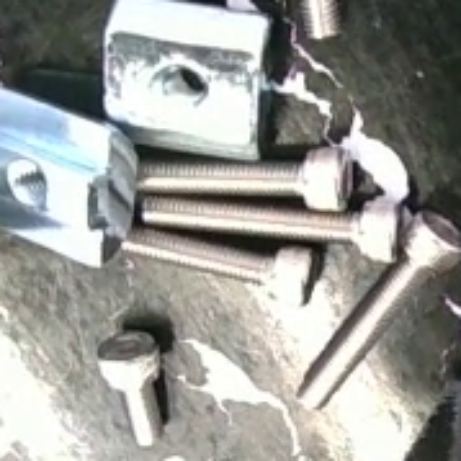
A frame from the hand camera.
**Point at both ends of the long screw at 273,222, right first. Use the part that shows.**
402,234 and 137,209

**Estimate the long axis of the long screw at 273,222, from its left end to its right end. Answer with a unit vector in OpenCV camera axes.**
[0.95, 0.09, -0.31]

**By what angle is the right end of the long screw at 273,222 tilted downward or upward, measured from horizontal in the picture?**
5° downward.

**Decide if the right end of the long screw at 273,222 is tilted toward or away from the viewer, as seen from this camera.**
Toward the viewer.

